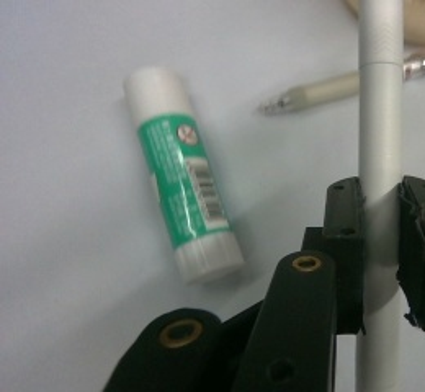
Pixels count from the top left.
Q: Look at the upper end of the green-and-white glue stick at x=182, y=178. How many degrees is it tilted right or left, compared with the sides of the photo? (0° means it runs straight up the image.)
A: 17 degrees left
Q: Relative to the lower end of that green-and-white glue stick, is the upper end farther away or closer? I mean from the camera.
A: farther away
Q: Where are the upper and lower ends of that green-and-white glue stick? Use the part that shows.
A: x=150, y=68 and x=212, y=278
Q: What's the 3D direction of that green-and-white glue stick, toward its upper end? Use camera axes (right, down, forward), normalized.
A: (-0.27, -0.91, 0.33)
